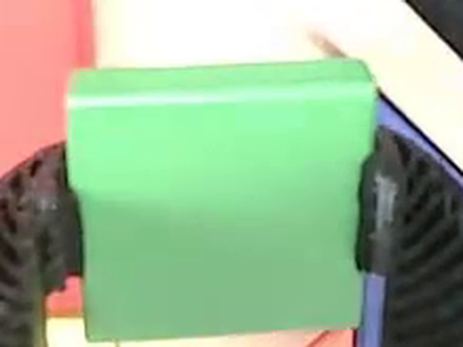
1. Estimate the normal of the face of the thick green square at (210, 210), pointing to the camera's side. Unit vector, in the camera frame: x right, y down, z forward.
[0.08, 0.45, -0.89]
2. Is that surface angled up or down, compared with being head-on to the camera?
Down.
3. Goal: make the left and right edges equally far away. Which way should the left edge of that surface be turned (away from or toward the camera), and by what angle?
Turn it 4° away from the camera.
